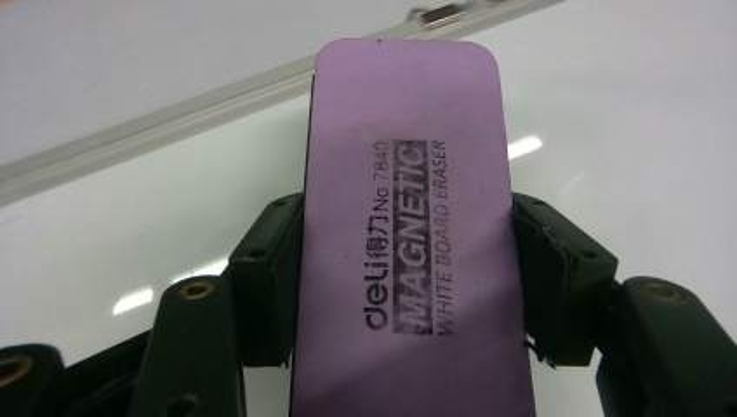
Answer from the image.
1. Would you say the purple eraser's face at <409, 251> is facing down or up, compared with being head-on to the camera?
up
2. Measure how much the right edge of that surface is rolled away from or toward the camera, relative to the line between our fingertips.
1 degree away
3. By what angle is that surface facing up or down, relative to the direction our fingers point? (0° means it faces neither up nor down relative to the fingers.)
35 degrees up
